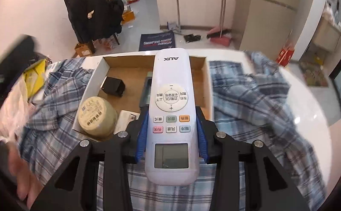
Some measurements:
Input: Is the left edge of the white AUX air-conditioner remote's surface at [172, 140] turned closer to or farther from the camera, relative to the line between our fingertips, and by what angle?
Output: Farther from the camera by 6°.
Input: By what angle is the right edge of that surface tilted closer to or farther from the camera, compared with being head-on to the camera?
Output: Closer to the camera by 5°.
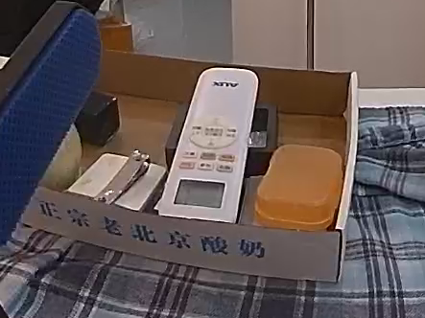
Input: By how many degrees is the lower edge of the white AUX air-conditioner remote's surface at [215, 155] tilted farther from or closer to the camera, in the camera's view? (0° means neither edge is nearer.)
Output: Closer to the camera by 46°.
